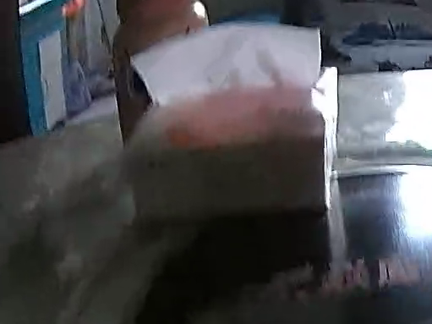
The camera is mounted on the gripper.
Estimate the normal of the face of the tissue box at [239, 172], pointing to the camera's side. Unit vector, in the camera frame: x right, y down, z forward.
[-0.22, 0.45, -0.87]
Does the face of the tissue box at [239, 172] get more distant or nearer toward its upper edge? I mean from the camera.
Nearer
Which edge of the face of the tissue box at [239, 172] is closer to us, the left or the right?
Right
